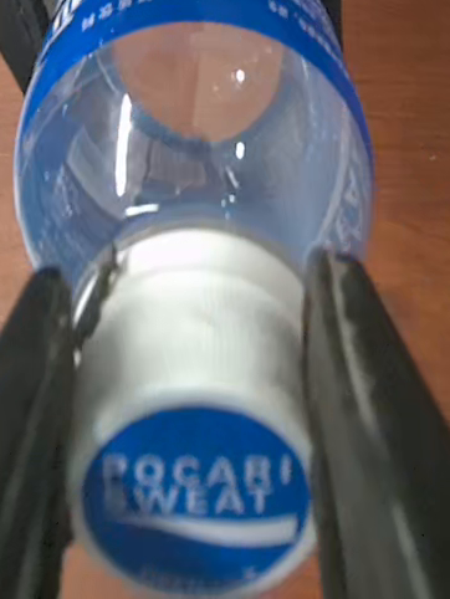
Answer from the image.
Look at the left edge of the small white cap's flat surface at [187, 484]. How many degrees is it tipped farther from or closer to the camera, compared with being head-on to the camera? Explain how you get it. Normal (right, down, forward): x=-0.02, y=0.65, z=-0.76
Result: Farther by 5 degrees
